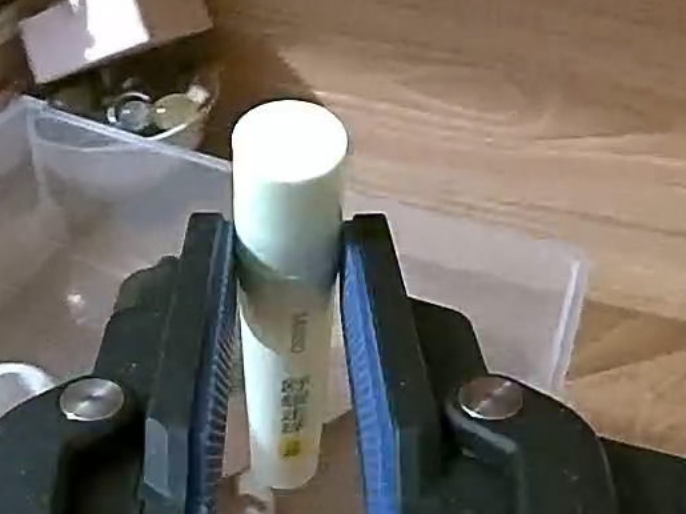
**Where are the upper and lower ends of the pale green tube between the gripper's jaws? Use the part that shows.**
(290, 99) and (286, 494)

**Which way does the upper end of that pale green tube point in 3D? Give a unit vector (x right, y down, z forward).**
x=0.04, y=-0.73, z=-0.68

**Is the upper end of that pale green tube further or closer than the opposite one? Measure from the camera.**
closer

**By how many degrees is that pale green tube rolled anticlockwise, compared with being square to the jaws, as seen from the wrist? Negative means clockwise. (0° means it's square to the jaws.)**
0

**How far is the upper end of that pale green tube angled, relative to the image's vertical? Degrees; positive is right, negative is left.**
1

